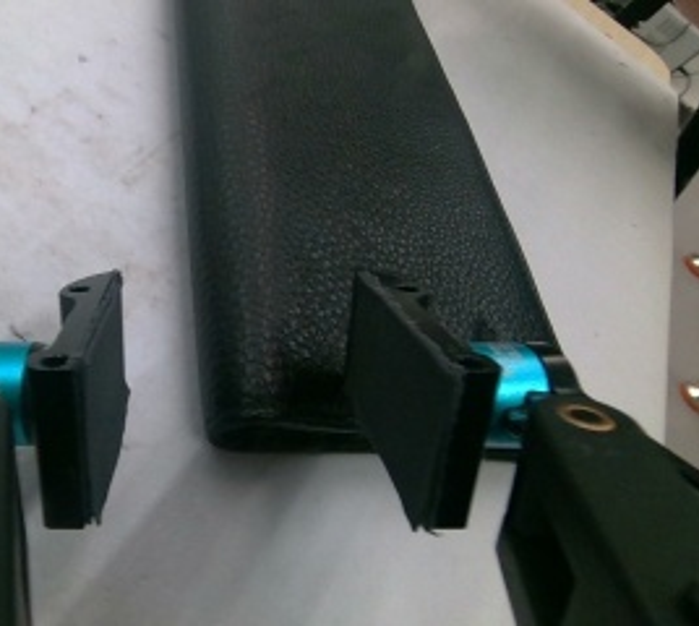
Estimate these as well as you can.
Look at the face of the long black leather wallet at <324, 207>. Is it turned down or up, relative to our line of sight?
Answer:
Up
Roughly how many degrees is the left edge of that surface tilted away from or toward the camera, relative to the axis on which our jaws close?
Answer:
18° toward the camera
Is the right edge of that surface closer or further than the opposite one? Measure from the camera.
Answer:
Further
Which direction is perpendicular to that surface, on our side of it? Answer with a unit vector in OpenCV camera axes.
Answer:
[0.53, -0.47, -0.71]
